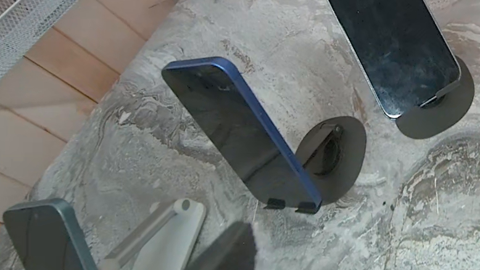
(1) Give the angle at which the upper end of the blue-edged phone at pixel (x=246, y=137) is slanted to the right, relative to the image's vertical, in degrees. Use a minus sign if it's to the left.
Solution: -37
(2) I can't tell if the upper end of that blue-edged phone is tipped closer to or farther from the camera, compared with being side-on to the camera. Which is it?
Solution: Closer
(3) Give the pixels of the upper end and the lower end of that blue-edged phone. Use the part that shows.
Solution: (x=184, y=53) and (x=308, y=219)
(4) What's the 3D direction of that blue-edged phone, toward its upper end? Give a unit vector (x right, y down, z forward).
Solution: [-0.55, -0.70, -0.46]
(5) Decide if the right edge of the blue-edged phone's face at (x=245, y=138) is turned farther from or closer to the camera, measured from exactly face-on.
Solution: Closer
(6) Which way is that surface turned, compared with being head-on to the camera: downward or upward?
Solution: Down
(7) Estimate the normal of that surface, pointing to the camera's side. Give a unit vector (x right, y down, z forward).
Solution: [-0.55, 0.71, -0.43]
